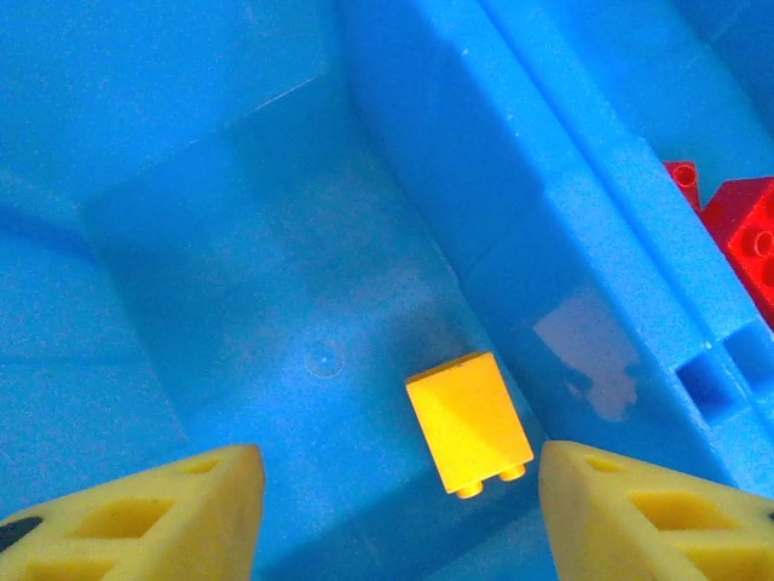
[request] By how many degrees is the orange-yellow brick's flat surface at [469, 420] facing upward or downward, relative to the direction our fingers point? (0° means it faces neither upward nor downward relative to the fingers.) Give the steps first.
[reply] Normal (right, down, forward): x=-0.03, y=-0.12, z=-0.99
Fingers: x=0.02, y=-0.43, z=0.90
Result: 32° up
